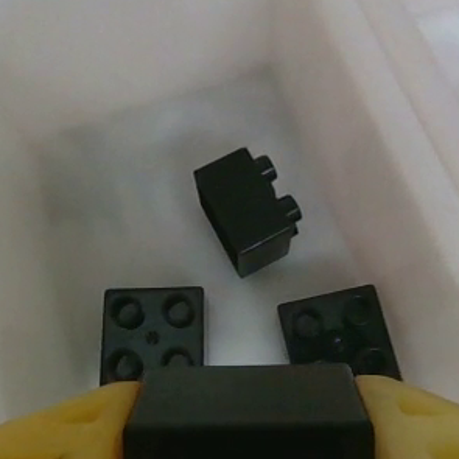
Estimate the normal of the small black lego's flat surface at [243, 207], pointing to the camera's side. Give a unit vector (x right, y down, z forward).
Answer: x=-0.04, y=-0.29, z=-0.95
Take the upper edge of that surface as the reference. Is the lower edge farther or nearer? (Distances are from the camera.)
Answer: nearer
